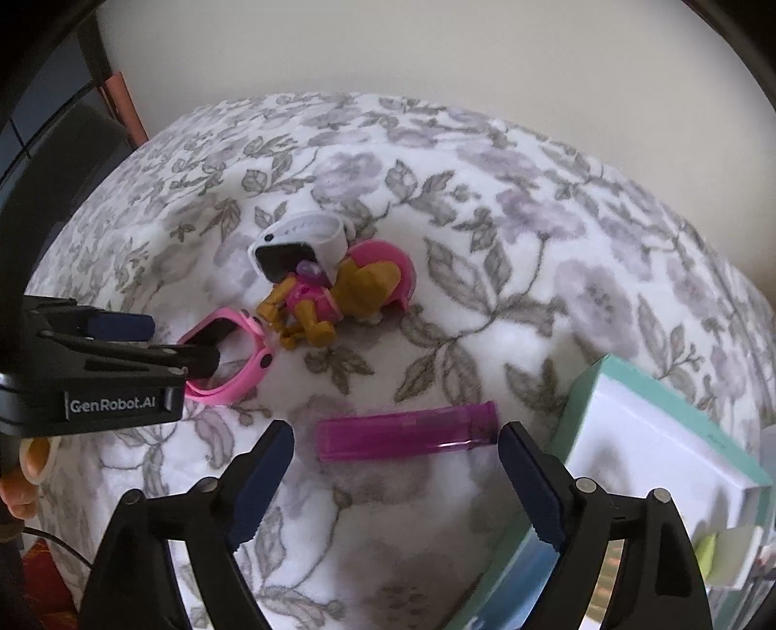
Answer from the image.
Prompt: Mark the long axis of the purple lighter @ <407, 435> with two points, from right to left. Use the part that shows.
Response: <498, 423> and <316, 441>

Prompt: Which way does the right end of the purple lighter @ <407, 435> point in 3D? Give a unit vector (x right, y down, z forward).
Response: (0.99, -0.12, -0.06)

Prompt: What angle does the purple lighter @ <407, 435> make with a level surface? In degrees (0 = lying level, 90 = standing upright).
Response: 2°

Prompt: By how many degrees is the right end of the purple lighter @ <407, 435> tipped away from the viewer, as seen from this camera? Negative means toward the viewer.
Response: -2

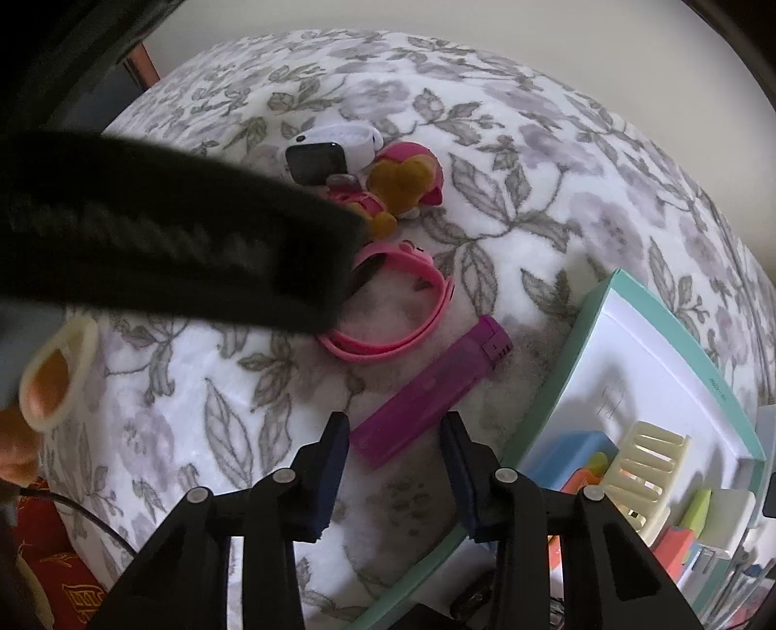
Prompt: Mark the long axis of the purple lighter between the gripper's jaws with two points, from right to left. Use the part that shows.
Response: <501, 326> and <360, 456>

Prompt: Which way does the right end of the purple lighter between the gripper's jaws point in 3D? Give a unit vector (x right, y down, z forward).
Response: (0.75, -0.64, 0.18)

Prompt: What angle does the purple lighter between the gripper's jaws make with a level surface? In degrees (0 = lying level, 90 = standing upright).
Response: 1°

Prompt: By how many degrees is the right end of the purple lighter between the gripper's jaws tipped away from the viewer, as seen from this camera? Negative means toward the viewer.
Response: 8

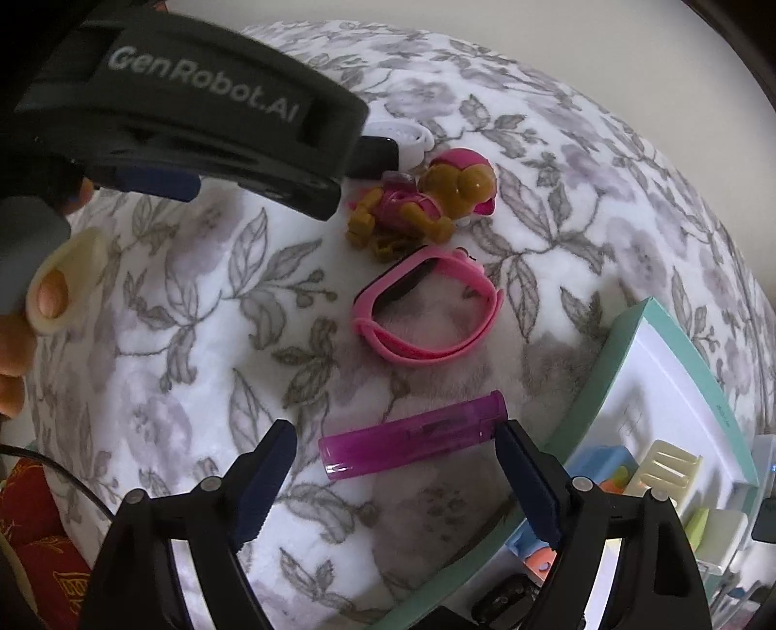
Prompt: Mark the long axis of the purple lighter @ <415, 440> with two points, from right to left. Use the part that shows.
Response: <507, 411> and <322, 462>

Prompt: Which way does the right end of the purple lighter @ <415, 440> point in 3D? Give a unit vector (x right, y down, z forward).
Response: (0.97, -0.25, 0.05)

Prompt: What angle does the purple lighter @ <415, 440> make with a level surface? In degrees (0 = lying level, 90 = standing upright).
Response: 0°

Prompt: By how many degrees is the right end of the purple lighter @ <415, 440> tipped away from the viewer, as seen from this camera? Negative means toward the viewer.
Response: 2

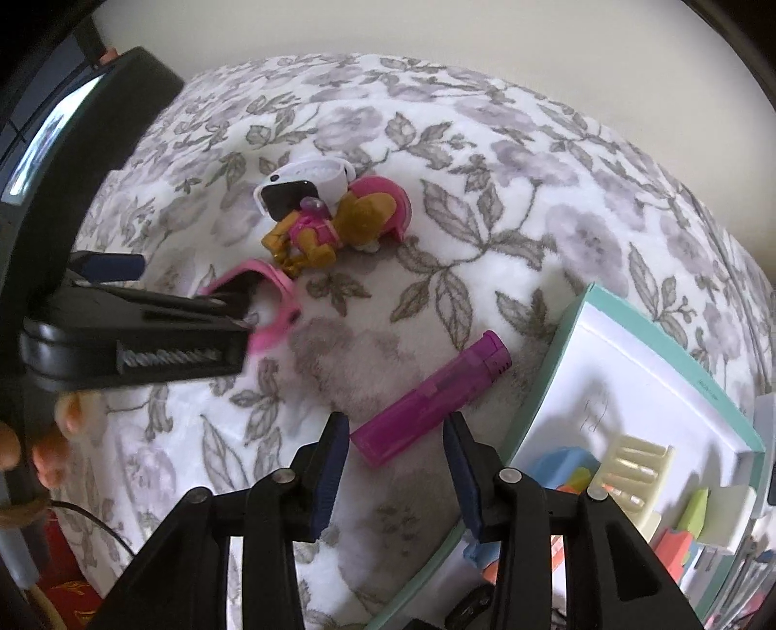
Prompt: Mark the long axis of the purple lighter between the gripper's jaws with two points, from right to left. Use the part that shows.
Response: <504, 345> and <361, 453>

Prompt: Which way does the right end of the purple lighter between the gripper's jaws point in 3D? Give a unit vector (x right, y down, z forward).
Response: (0.81, -0.56, 0.17)

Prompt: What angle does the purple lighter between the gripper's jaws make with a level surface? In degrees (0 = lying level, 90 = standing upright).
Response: 1°

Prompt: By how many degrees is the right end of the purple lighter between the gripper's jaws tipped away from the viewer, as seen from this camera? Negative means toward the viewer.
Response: 8

